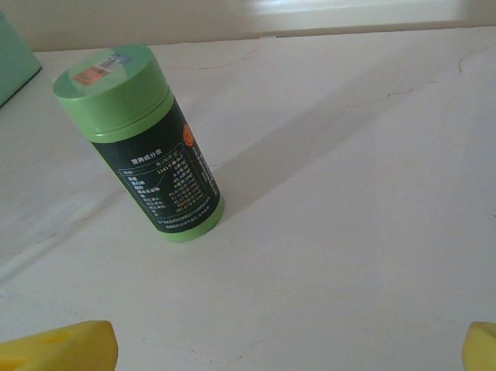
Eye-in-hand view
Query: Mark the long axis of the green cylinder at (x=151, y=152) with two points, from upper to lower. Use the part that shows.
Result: (x=91, y=55) and (x=202, y=234)
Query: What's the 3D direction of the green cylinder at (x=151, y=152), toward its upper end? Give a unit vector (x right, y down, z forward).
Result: [-0.28, -0.71, -0.65]
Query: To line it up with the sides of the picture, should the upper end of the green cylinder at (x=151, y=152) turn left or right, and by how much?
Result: Turn it right by 32 deg
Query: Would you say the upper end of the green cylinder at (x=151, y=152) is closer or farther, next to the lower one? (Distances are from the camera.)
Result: Closer
